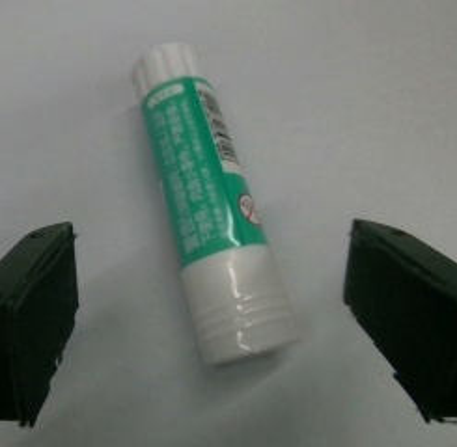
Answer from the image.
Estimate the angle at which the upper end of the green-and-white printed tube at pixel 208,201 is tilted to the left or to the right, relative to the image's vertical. 15° left
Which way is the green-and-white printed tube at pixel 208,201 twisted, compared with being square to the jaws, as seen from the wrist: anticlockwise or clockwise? Anticlockwise
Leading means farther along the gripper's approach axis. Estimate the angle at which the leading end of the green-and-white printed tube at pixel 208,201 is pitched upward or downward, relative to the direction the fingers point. 52° up
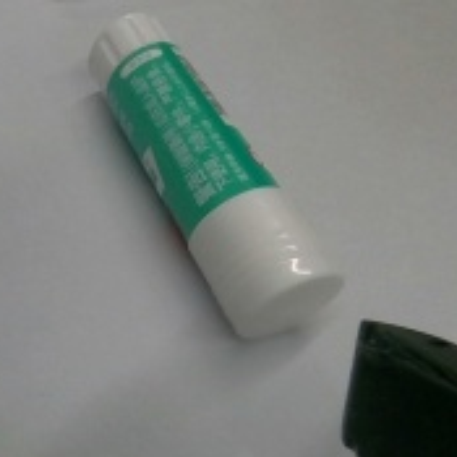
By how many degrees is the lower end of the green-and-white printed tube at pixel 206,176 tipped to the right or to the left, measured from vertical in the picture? 31° right
